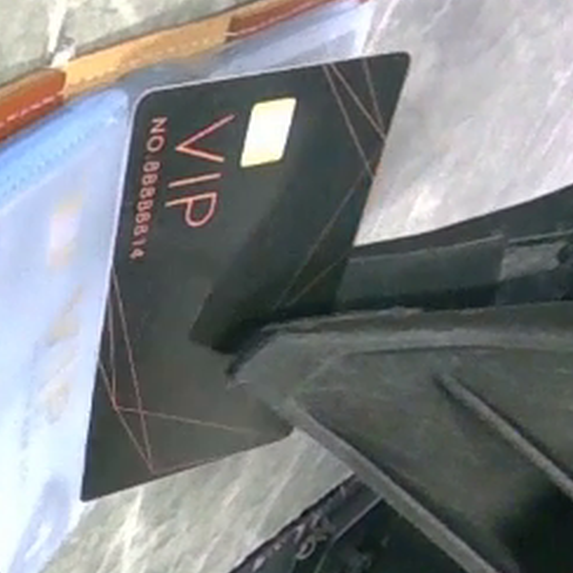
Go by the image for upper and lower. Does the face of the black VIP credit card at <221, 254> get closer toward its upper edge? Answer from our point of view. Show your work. Normal (right, down, forward): [0.64, 0.50, -0.58]
Result: yes
